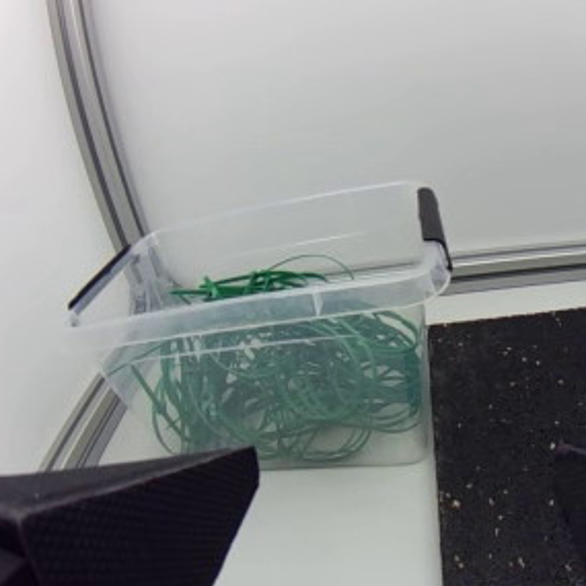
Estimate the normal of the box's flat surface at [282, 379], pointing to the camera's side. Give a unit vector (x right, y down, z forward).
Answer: (-0.18, 0.59, -0.78)
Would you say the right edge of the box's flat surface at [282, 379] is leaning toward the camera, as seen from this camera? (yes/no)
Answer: Yes.
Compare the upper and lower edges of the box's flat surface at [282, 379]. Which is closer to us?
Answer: Upper.
